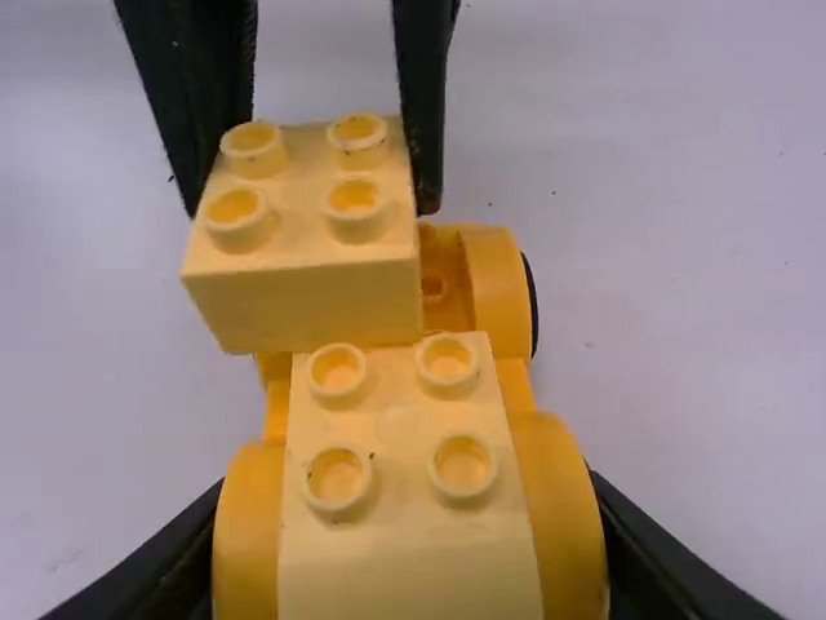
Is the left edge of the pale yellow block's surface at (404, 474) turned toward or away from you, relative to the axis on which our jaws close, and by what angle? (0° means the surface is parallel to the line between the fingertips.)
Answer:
0 deg
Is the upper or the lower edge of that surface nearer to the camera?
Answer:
the lower edge
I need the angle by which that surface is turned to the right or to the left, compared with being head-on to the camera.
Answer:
2 deg to the left
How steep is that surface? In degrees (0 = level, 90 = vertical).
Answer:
3 deg
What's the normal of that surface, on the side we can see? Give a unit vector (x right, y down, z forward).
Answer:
[-0.02, -0.61, -0.79]
